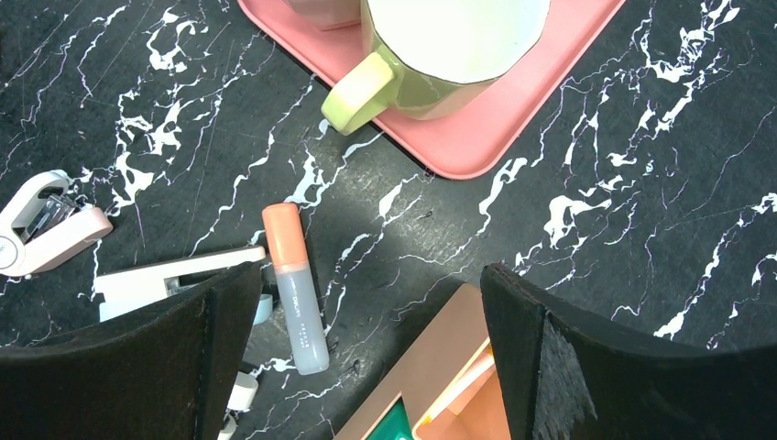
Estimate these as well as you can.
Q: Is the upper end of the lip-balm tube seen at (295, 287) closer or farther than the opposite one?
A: closer
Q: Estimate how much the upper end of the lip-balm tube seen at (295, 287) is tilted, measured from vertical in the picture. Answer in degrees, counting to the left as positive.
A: 13
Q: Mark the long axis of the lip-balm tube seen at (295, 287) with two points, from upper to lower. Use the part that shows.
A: (276, 204) and (315, 373)
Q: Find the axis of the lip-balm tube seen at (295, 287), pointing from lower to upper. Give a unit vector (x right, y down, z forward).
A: x=-0.19, y=-0.98, z=-0.09
